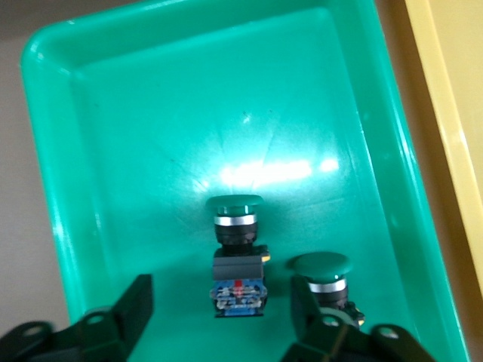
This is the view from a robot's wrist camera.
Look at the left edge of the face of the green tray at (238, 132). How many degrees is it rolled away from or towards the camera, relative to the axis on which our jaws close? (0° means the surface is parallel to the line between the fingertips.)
3° away.
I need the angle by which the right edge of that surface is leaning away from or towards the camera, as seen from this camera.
3° towards.
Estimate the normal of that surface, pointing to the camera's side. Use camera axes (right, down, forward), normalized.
[-0.05, -0.05, -1.00]
